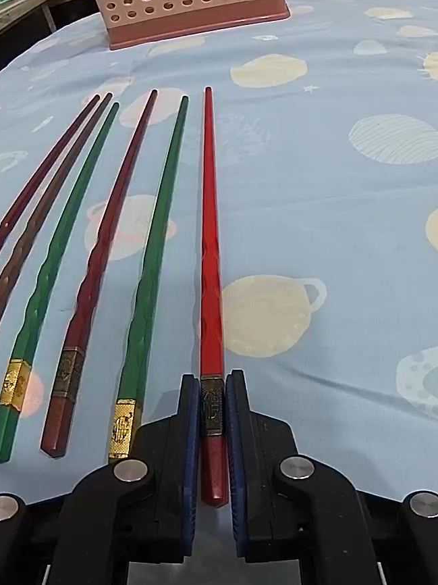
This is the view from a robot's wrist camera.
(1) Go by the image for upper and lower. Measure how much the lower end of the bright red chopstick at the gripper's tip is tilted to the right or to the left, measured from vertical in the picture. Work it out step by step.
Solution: Ends: lower (215, 506); upper (207, 87)
Result: right by 1°
